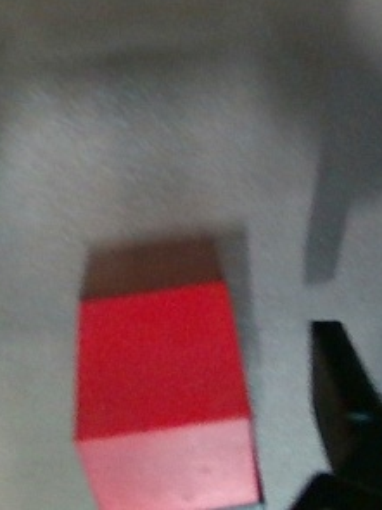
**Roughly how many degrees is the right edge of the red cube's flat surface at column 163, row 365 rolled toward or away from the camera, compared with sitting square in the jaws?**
4 degrees toward.

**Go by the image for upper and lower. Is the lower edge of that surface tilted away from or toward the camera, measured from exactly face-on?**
Toward.

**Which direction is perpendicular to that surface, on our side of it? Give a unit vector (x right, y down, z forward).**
[-0.06, -0.74, -0.67]

